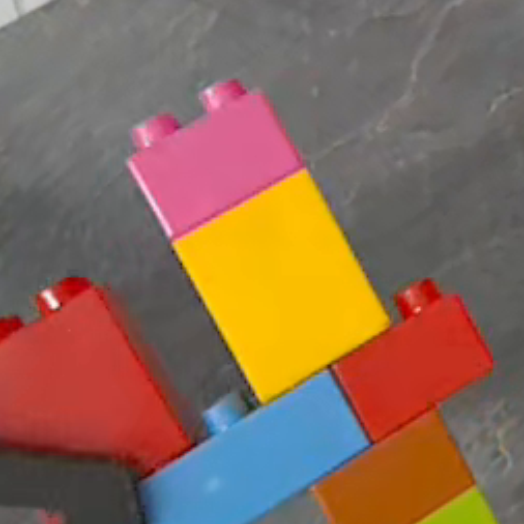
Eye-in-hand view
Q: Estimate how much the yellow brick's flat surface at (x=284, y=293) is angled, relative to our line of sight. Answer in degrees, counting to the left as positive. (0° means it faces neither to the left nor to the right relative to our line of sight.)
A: 11
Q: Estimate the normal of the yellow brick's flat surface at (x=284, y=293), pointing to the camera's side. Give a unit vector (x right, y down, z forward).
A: (-0.21, -0.13, -0.97)
